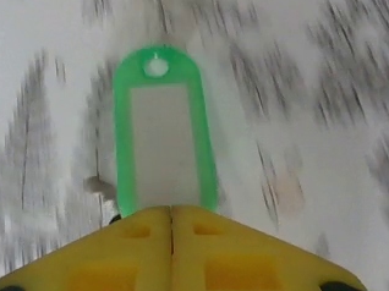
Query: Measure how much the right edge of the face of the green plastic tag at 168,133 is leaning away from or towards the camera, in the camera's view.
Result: 6 deg away
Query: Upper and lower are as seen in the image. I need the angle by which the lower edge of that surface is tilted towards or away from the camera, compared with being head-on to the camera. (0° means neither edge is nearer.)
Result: 15 deg towards
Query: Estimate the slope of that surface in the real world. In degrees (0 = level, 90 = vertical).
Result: 31 deg
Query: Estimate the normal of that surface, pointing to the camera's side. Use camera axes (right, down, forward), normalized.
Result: x=0.16, y=-0.23, z=-0.96
